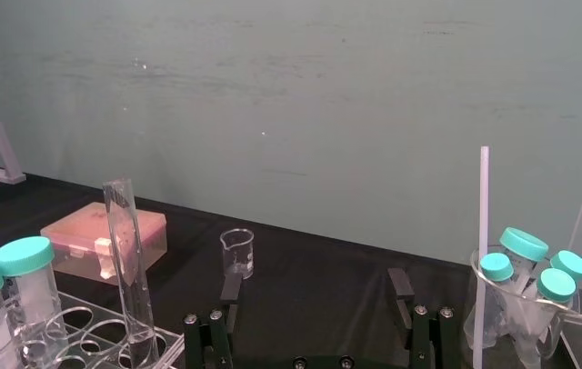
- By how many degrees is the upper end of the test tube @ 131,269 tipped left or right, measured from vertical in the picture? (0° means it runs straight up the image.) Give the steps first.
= Ends: upper 118,179; lower 145,368
Result: Left by 8 degrees.
